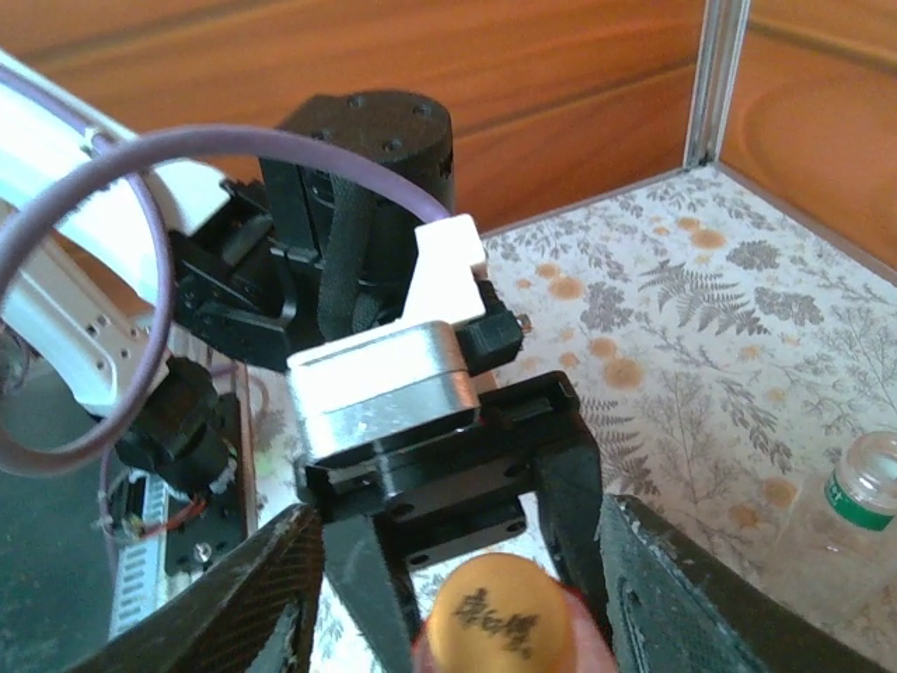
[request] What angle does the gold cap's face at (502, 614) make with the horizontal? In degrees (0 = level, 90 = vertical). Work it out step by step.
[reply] Normal (right, down, forward): [-0.16, -0.65, -0.74]
Up: [-0.15, -0.70, -0.69]
Result: 4 degrees
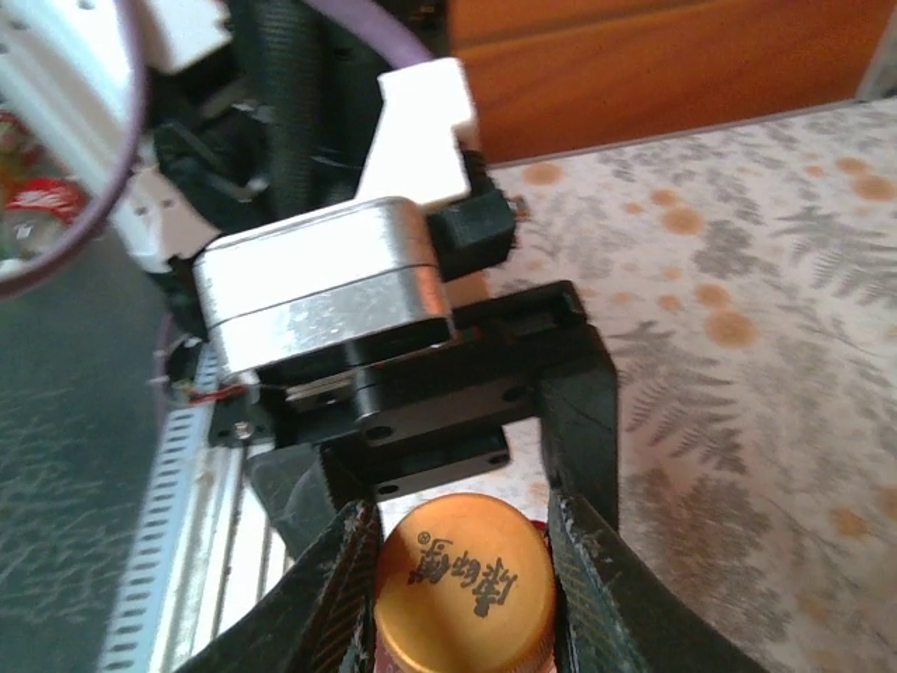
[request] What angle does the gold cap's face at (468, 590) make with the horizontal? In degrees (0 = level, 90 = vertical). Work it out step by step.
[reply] Normal (right, down, forward): [-0.16, -0.51, -0.84]
Up: [-0.14, -0.62, -0.77]
Result: 8 degrees
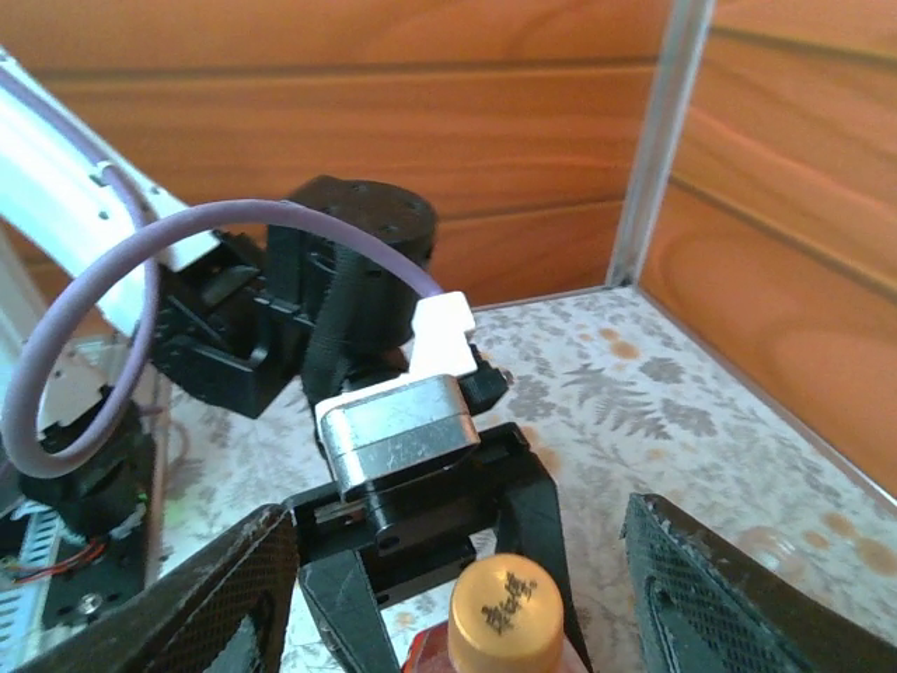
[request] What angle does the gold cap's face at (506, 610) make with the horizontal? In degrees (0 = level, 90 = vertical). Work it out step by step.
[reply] Normal (right, down, forward): [-0.01, -0.74, -0.67]
Up: [0.04, -0.81, -0.58]
Result: 7 degrees
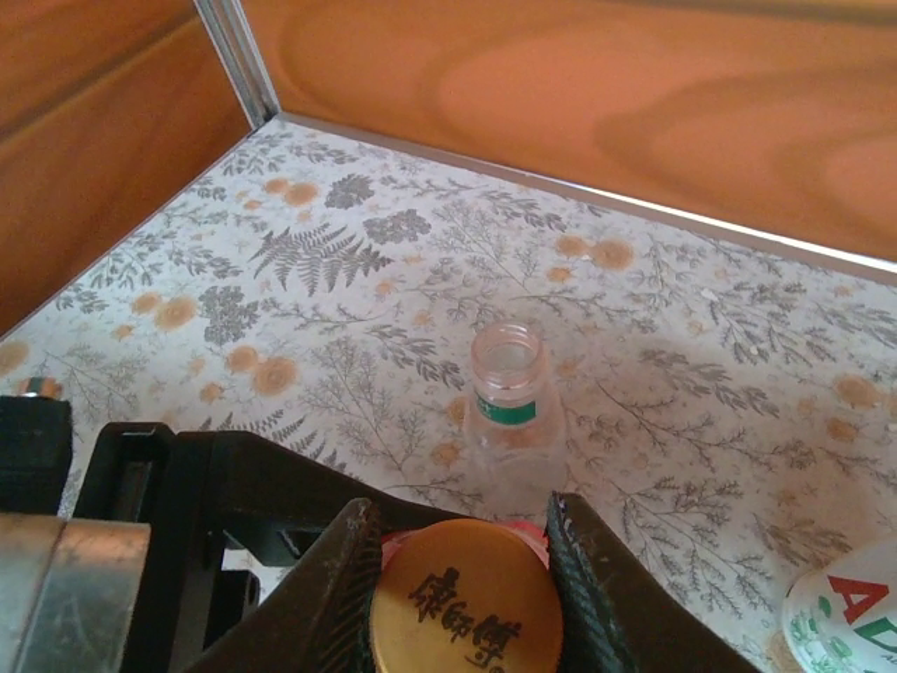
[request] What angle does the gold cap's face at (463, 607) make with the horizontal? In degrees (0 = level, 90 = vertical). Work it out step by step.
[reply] Normal (right, down, forward): [0.09, -0.53, -0.84]
Up: [-0.13, -0.60, -0.79]
Result: 13 degrees
